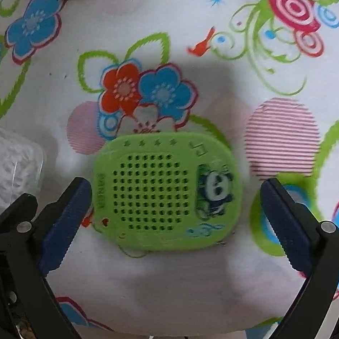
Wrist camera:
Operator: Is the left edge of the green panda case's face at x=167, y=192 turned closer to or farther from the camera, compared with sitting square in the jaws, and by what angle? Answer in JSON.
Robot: {"direction": "farther", "degrees": 5}
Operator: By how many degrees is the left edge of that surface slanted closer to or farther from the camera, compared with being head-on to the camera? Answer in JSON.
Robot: {"direction": "farther", "degrees": 7}
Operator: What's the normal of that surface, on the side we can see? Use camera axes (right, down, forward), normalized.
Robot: [-0.11, -0.03, -0.99]
